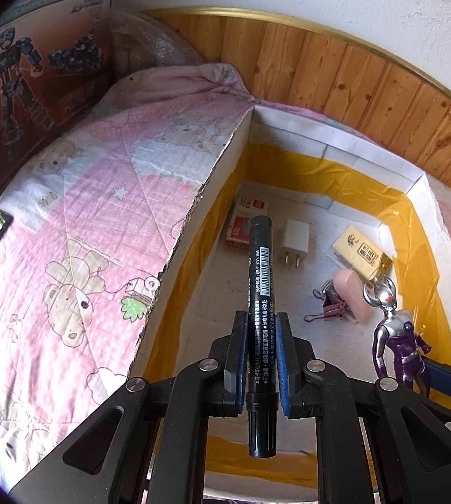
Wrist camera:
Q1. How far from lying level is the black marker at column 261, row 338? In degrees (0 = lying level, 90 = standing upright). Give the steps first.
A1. Ends: lower column 263, row 457; upper column 260, row 216
Axis, upper to lower (right, down, forward): x=-0.07, y=0.84, z=-0.53
Up: x=0.05, y=-0.52, z=-0.85
Result: 1 deg

